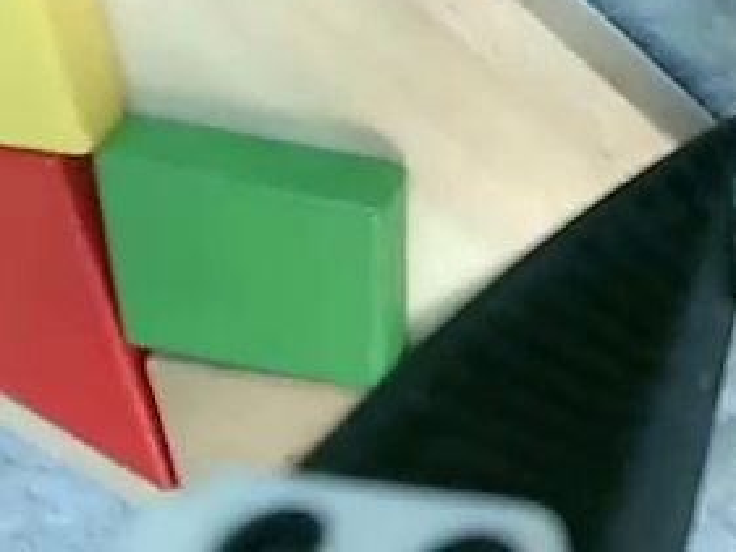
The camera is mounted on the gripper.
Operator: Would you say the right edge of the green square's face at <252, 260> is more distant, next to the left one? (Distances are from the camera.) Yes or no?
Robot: No
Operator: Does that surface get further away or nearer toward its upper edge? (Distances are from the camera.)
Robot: Nearer
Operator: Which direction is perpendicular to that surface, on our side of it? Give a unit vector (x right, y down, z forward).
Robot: x=-0.34, y=0.70, z=-0.63
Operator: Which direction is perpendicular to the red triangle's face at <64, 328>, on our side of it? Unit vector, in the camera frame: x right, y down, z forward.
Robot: x=-0.39, y=0.70, z=-0.60
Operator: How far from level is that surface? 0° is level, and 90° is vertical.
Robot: 2 deg
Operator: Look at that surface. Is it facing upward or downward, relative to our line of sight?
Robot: Down
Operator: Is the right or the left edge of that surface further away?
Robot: Left
